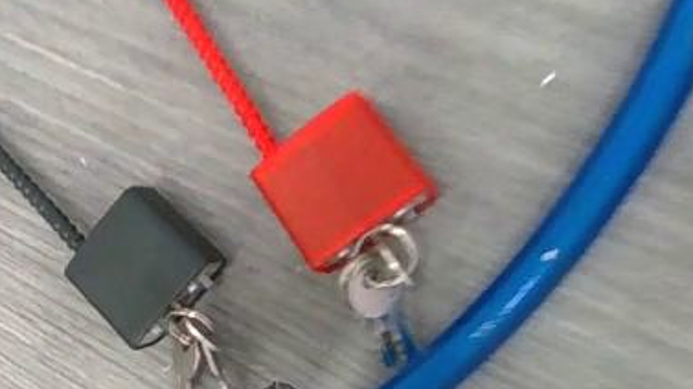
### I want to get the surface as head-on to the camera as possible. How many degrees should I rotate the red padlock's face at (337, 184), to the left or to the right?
turn it 12 degrees right

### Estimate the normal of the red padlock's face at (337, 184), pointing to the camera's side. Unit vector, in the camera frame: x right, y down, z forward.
(-0.20, -0.12, -0.97)

